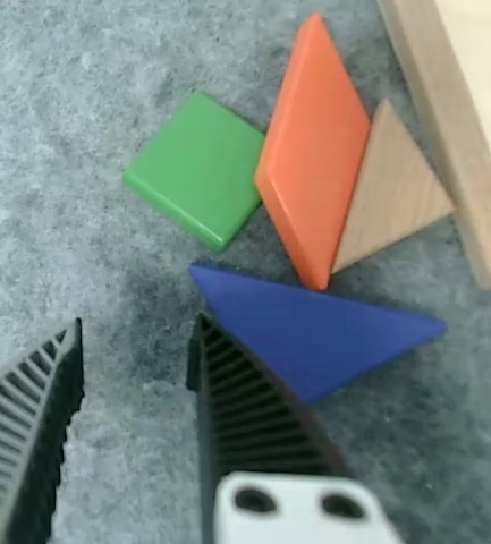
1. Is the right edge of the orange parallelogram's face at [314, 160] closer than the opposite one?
nope
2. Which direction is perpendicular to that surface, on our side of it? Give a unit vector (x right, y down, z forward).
x=0.60, y=-0.02, z=-0.80
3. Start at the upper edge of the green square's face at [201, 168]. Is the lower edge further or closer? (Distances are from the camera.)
closer
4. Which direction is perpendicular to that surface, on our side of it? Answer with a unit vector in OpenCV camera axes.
x=0.07, y=-0.18, z=-0.98
